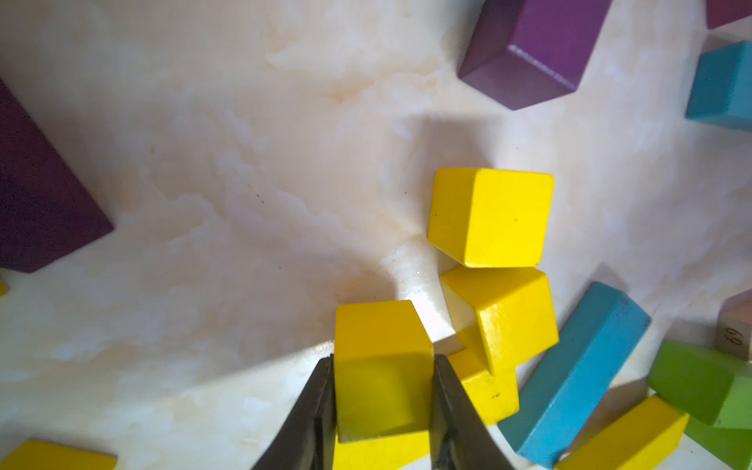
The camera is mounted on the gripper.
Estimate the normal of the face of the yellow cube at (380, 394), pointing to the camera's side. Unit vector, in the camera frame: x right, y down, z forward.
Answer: [0.11, 0.11, -0.99]
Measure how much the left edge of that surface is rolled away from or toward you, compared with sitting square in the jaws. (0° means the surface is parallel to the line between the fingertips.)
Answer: 7 degrees toward.
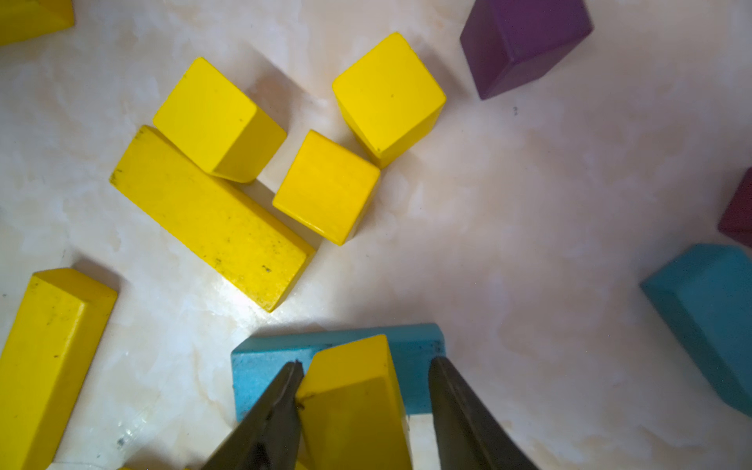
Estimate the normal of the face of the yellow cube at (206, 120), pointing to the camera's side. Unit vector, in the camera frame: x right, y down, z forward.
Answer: [-0.04, 0.06, -1.00]
